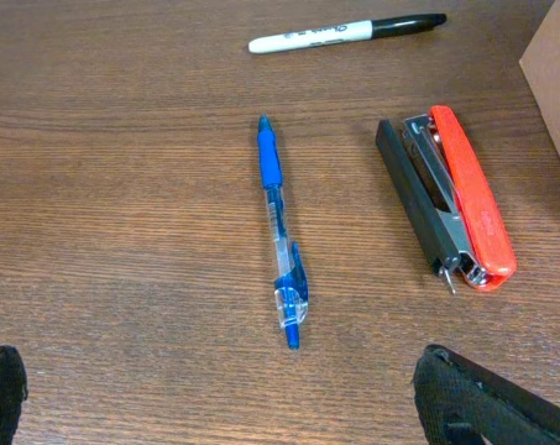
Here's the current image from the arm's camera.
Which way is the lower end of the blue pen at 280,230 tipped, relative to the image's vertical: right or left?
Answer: Right.
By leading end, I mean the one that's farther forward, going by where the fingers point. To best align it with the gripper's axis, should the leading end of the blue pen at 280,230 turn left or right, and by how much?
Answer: Turn it 6° right.
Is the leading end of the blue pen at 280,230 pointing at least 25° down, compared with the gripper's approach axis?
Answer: No.
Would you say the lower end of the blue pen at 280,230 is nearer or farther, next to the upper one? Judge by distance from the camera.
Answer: Nearer.
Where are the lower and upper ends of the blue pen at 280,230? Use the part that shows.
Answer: 300,348 and 261,115
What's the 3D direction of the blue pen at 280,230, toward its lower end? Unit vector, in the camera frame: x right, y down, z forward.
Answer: x=0.15, y=0.87, z=-0.47
